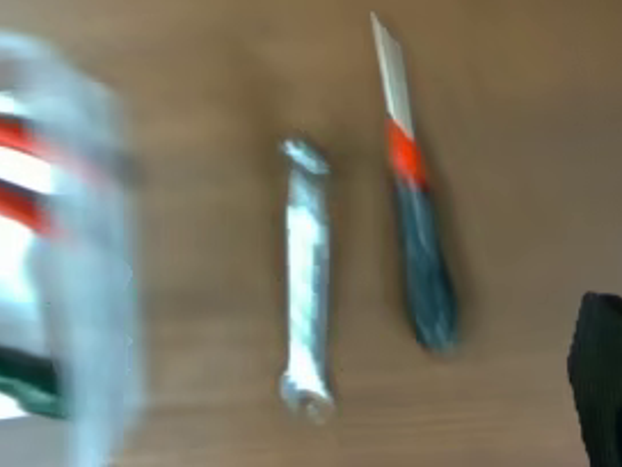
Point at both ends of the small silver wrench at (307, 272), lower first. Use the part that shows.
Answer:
(308, 419) and (307, 138)
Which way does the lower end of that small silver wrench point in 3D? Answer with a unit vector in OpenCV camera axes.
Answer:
(0.00, 1.00, 0.09)
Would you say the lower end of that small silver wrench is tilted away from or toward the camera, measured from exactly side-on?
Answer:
away
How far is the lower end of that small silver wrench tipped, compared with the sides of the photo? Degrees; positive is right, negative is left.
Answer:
0
